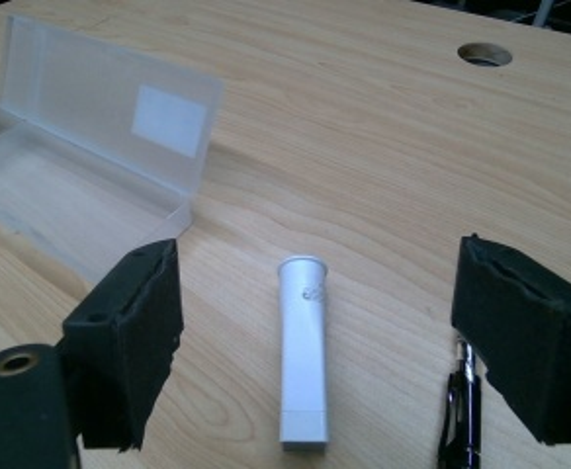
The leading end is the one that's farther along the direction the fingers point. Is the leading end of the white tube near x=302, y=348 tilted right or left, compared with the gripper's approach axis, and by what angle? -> right by 1 degree
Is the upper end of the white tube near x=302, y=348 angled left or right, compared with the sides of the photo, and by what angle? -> left by 1 degree
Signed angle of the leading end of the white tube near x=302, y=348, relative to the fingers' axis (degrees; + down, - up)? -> -34
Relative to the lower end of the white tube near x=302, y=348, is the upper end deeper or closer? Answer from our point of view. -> deeper
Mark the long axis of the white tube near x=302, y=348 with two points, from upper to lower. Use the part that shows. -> x=300, y=256 and x=304, y=450
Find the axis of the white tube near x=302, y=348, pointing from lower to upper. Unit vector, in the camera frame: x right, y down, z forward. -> x=0.00, y=-0.78, z=0.62
